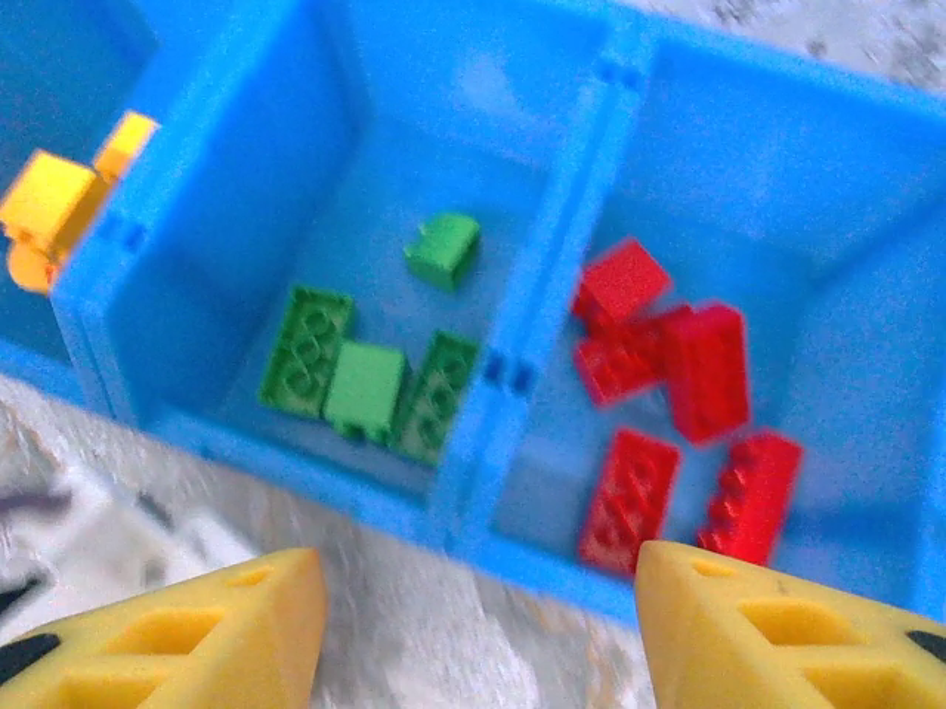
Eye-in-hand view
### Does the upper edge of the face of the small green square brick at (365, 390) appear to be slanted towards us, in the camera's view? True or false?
false

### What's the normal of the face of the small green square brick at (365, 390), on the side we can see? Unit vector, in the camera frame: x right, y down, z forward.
[-0.01, -0.28, -0.96]

